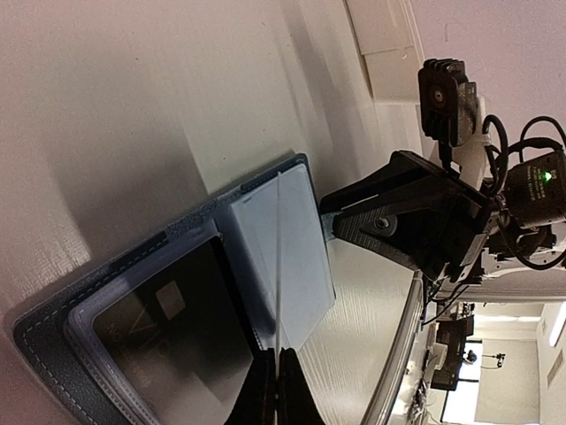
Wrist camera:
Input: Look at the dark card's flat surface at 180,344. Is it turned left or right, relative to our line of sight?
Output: right
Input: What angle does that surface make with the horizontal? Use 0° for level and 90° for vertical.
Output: 2°
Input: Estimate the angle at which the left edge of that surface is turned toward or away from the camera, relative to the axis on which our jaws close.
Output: 55° toward the camera
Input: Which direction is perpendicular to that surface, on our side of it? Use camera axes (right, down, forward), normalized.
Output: [0.84, 0.02, -0.55]
